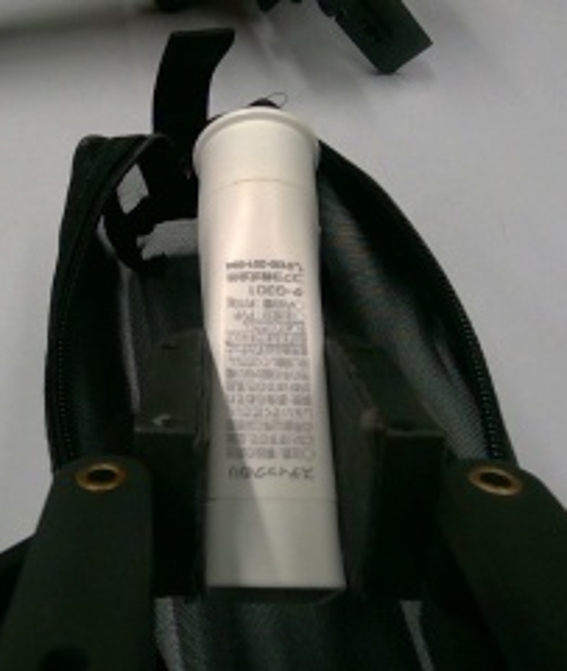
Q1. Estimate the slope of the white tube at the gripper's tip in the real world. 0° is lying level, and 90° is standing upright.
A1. 8°

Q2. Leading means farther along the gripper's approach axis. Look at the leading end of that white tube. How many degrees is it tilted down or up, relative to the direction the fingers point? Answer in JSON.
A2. {"direction": "up", "degrees": 45}

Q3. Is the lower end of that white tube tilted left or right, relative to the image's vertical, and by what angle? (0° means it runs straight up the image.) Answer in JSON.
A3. {"direction": "right", "degrees": 4}

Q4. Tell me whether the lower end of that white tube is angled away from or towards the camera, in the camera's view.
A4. towards

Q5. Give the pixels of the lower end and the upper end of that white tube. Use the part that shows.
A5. column 281, row 589 and column 248, row 107

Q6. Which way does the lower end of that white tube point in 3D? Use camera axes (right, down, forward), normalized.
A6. x=0.07, y=0.89, z=-0.46

